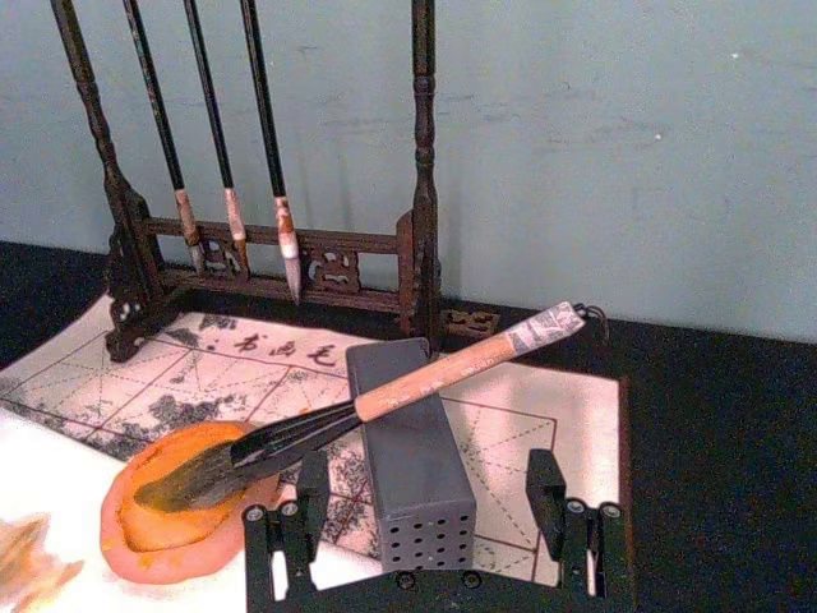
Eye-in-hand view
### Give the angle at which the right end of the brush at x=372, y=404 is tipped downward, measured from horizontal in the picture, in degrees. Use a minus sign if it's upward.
-24

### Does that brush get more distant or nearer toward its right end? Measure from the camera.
Nearer.

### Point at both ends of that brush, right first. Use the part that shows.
x=579, y=312 and x=139, y=508

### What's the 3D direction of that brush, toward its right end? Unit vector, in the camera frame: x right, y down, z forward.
x=0.89, y=-0.43, z=-0.17

